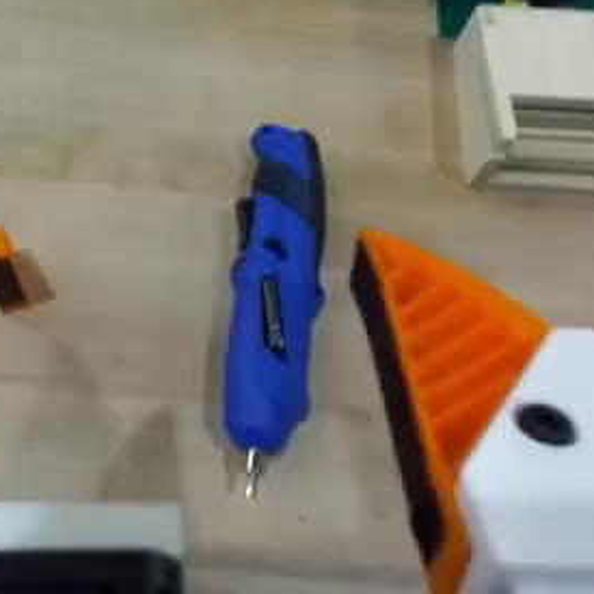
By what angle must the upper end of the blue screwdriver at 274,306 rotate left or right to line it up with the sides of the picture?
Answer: Turn it left by 5 deg.
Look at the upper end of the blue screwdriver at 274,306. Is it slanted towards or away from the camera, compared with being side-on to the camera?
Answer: Away from the camera.
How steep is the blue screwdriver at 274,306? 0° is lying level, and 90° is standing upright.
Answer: 2 deg.
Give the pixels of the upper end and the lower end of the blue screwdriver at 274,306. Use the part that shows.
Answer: 289,126 and 257,497
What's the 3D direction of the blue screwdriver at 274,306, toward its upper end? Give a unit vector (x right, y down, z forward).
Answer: [0.08, -0.93, 0.35]
